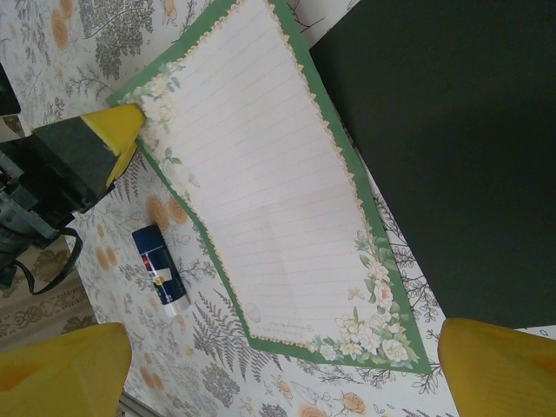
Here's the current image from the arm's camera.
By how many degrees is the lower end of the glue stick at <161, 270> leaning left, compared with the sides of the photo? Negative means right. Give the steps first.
Ends: lower <180, 312>; upper <143, 227>
Result: -24
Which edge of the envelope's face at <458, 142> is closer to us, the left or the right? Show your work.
Normal (right, down, forward): [-0.64, 0.29, -0.71]
Result: The right edge.
